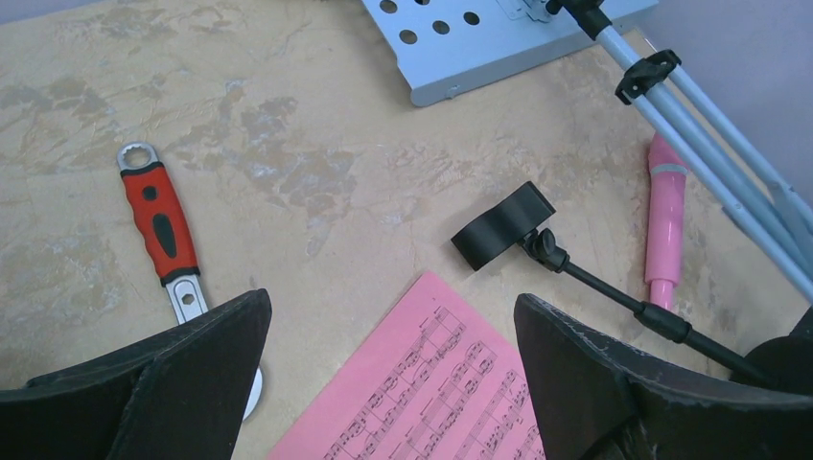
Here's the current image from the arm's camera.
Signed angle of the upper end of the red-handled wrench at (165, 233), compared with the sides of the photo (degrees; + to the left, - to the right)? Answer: 19
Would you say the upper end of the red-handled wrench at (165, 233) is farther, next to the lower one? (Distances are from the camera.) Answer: yes
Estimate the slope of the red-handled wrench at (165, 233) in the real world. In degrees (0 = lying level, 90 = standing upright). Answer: 2 deg
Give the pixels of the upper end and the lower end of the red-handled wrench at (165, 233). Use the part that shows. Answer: (134, 142) and (195, 318)
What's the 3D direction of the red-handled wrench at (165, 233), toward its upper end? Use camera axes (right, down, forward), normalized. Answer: (-0.42, -0.88, 0.20)
